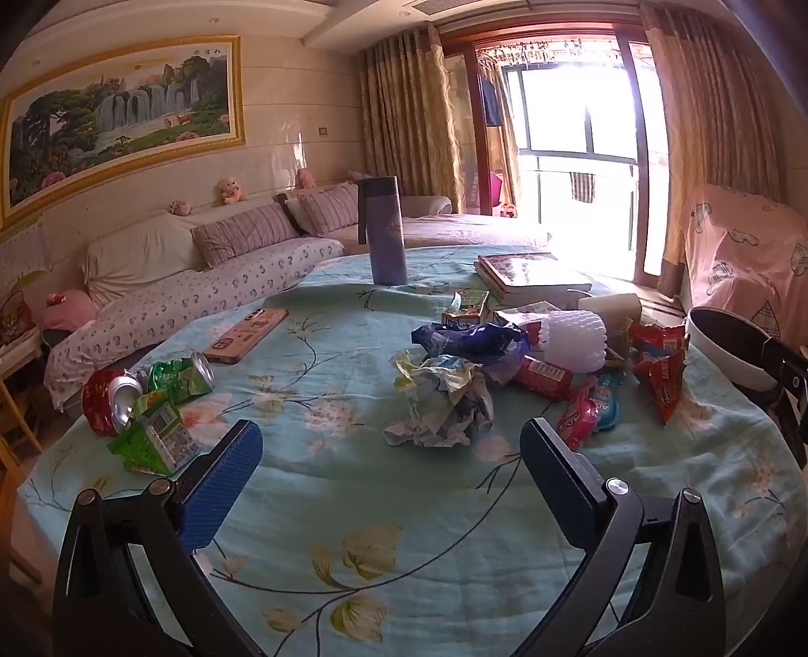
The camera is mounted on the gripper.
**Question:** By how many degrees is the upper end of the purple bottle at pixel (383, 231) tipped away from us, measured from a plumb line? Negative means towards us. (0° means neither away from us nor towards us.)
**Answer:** 0

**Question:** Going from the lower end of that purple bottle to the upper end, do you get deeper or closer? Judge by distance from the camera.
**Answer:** closer

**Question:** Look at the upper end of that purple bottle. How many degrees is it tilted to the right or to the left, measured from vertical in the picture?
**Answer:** left by 9 degrees

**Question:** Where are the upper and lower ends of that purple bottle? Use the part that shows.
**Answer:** (374, 177) and (391, 286)

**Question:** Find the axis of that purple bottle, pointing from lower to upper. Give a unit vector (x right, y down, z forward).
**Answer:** [-0.12, -0.89, -0.45]

